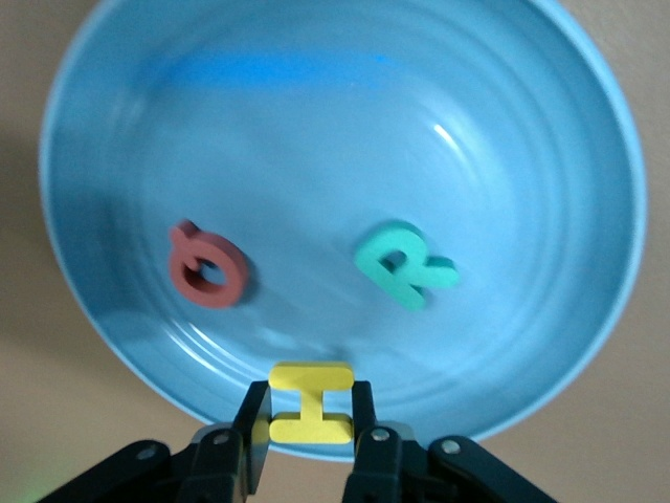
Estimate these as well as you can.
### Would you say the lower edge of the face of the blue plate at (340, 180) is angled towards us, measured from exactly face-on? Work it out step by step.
Normal (right, down, forward): (-0.12, 0.46, -0.88)
Result: No.

